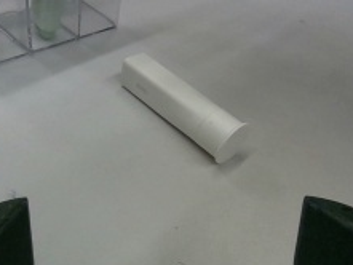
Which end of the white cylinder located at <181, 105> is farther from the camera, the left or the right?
left
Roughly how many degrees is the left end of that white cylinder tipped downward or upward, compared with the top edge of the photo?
up by 37 degrees
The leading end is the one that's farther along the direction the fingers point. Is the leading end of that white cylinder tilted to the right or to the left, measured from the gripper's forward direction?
left
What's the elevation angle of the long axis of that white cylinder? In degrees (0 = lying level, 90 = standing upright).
3 degrees
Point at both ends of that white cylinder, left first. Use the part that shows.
<123, 62> and <239, 148>
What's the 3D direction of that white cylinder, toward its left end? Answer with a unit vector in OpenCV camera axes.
[-0.69, -0.55, 0.47]
